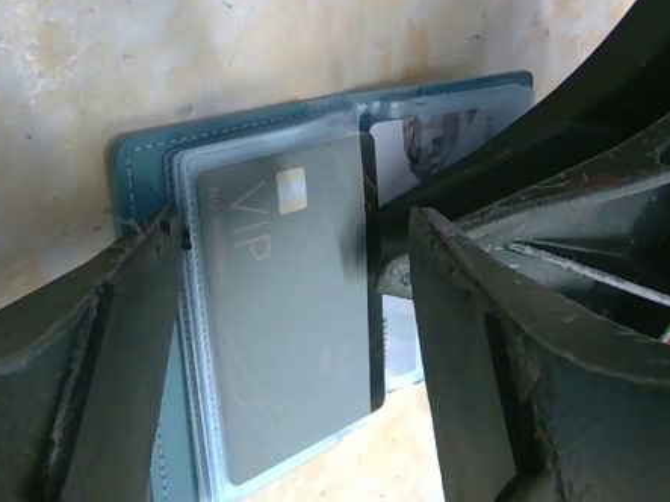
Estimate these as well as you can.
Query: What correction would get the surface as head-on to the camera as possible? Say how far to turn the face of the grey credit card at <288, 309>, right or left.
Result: Turn it 37 deg left
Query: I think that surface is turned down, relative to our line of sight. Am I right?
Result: Yes
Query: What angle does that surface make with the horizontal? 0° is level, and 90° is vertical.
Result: 7 deg
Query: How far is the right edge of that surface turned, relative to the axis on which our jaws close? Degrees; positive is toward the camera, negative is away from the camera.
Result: -35
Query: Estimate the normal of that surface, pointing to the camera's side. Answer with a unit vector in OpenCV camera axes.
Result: x=0.63, y=0.27, z=-0.73
